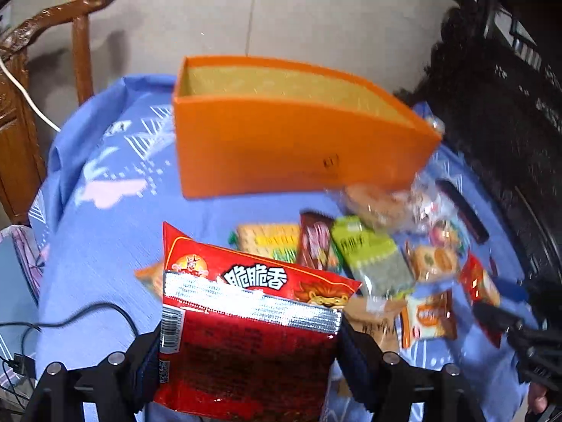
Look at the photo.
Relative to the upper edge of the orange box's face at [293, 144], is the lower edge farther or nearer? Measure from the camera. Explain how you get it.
Normal (right, down, forward): (0.26, 0.75, -0.61)
Result: farther
